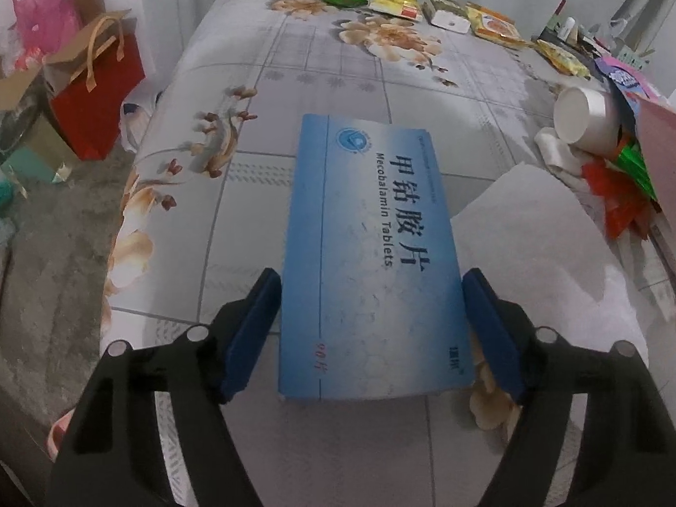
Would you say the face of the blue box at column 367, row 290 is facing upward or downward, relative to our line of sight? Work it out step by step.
Normal (right, down, forward): [0.11, -0.51, -0.85]
Result: Upward.
